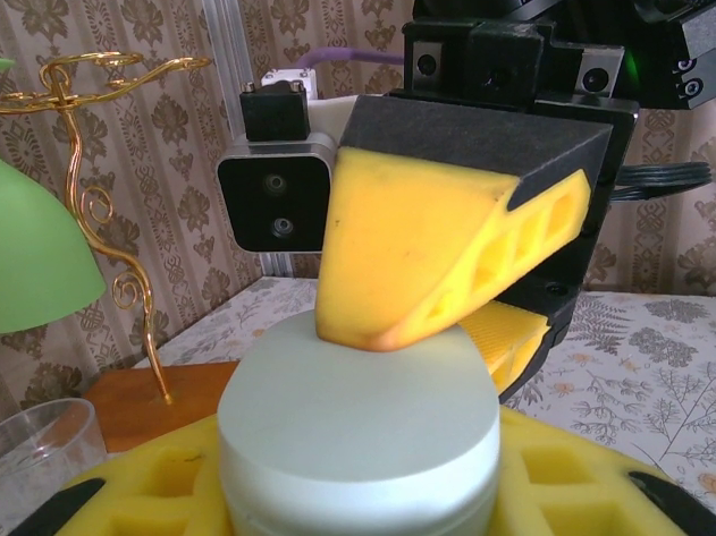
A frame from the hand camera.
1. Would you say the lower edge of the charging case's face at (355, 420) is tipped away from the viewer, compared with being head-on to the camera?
No.
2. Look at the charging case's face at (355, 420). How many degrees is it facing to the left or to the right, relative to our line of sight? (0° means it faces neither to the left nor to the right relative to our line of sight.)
To the left by 2 degrees.
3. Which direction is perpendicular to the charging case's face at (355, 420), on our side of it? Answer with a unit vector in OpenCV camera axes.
(-0.02, -0.92, -0.39)
